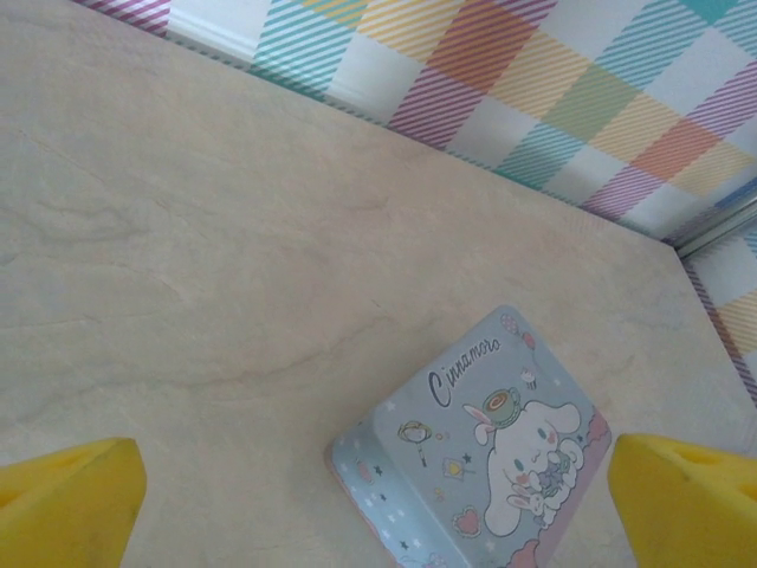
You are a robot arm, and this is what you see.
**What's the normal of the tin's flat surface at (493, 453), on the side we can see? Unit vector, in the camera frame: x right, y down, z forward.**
(0.47, -0.50, -0.72)

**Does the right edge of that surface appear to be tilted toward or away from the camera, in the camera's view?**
Away.

